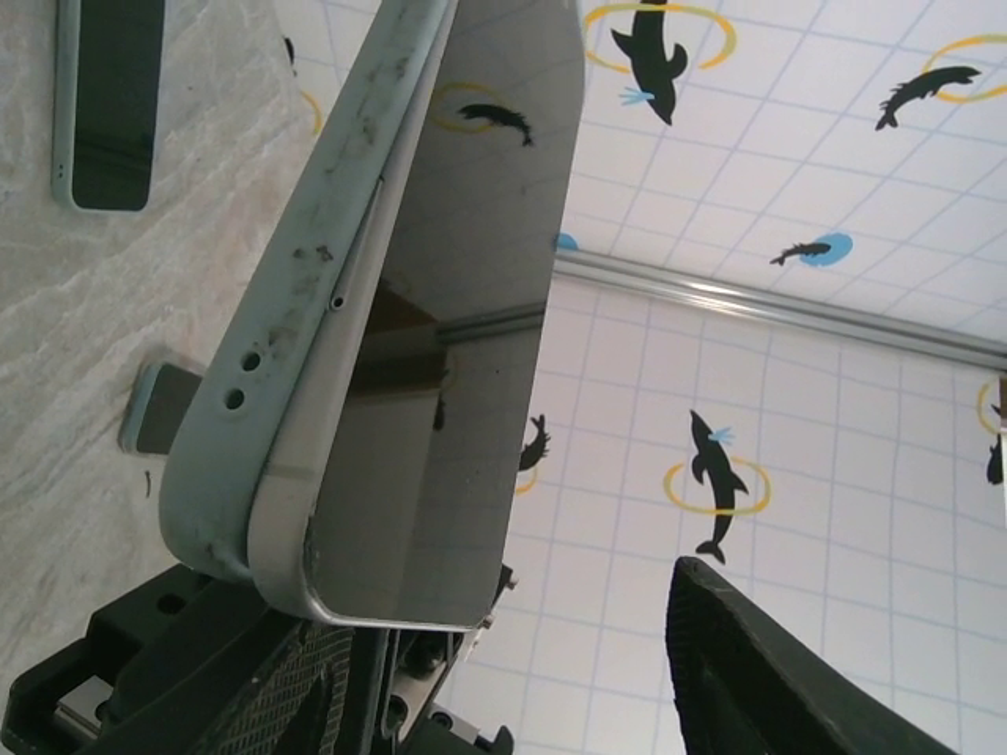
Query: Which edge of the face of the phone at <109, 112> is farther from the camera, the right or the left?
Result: Right.
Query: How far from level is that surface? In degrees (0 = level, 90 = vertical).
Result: 2 degrees.
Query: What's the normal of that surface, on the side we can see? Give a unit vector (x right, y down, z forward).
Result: x=0.97, y=0.23, z=-0.02
